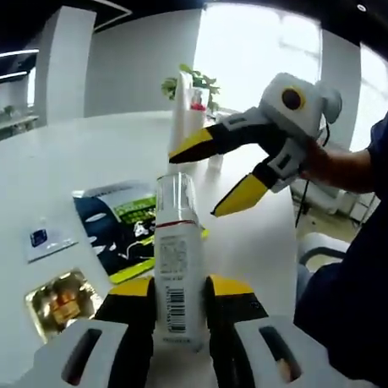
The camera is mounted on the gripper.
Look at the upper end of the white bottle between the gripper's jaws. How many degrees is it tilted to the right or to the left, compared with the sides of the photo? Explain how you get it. Ends: upper (174,173); lower (182,351)
Result: 3° left
